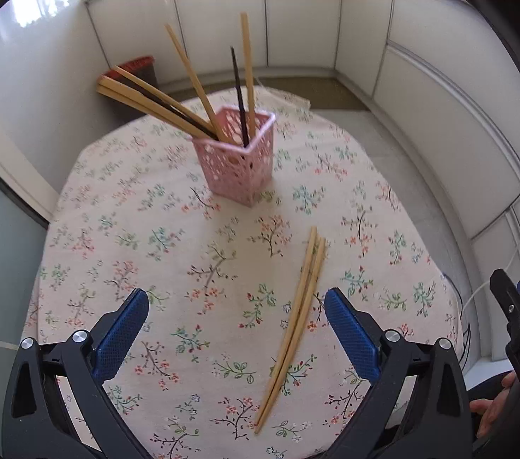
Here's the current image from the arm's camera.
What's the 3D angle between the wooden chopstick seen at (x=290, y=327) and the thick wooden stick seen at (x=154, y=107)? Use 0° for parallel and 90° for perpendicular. 73°.
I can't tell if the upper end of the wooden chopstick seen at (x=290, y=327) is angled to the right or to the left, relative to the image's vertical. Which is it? To the right.
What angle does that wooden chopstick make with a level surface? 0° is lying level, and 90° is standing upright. 2°.
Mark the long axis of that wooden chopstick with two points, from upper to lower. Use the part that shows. (x=314, y=226) and (x=255, y=423)
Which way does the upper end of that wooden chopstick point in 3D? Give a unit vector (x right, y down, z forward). x=0.27, y=-0.86, z=0.43
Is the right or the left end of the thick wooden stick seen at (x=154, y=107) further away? The right end.
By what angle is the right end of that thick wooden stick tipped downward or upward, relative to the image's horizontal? Downward by 30°.
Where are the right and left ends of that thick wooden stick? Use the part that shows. (x=208, y=141) and (x=99, y=77)
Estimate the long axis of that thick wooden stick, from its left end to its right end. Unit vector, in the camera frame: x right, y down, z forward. x=0.54, y=0.24, z=0.81
